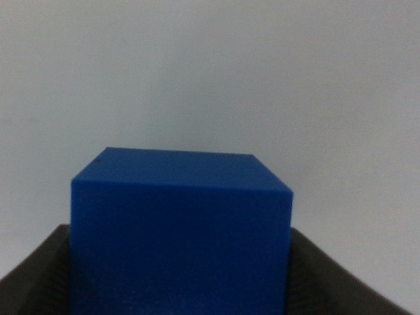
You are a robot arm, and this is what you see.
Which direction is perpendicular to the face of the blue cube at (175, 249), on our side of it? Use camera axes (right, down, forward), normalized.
x=0.12, y=0.14, z=-0.98
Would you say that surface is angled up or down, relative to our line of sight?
down
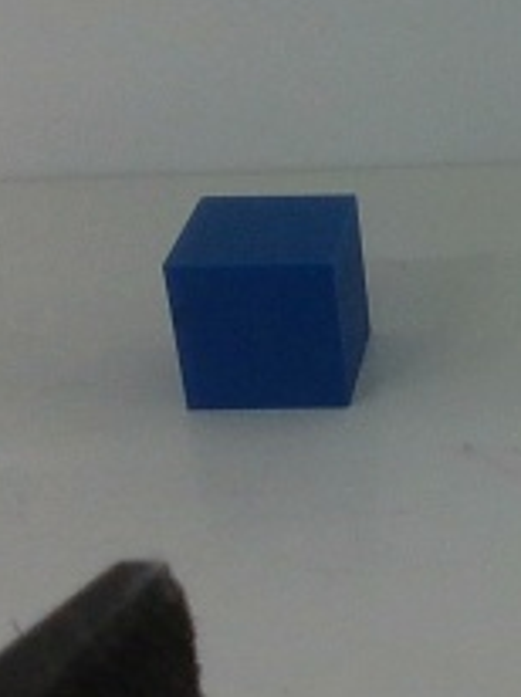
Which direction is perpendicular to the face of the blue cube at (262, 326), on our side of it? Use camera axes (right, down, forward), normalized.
x=-0.19, y=0.52, z=-0.83
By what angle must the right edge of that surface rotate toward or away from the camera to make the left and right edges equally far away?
turn it away from the camera by 13°
